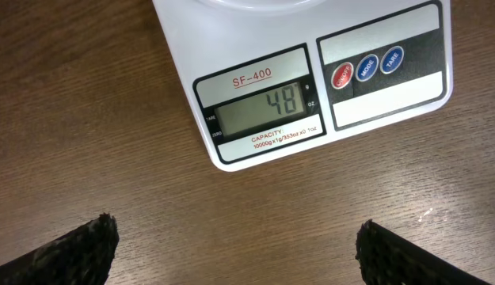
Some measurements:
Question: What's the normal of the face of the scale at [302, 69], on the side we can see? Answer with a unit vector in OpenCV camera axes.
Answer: [0.03, 0.31, -0.95]

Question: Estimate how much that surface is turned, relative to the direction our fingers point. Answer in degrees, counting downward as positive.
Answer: -8

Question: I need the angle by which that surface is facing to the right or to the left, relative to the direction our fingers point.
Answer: Right by 1 degree.

